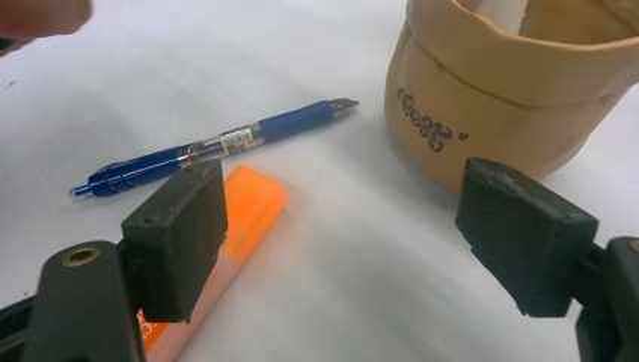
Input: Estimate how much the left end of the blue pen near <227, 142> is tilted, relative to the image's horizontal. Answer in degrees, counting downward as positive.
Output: 18
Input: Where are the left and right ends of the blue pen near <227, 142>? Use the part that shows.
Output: <71, 192> and <357, 101>
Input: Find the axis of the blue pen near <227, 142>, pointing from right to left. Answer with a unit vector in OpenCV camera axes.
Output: x=-0.94, y=0.32, z=-0.11
